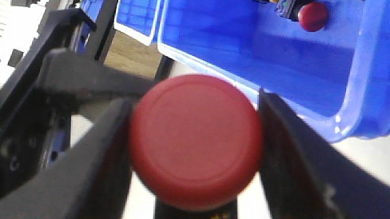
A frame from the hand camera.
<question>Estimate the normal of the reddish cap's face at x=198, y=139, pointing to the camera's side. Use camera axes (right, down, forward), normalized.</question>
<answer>(0.06, -0.33, -0.94)</answer>
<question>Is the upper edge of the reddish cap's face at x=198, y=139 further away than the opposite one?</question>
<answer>Yep</answer>
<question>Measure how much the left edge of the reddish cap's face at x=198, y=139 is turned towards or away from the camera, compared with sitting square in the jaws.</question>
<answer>Towards the camera by 4 deg</answer>
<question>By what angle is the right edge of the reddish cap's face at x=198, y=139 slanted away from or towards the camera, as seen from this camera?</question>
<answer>Away from the camera by 4 deg</answer>
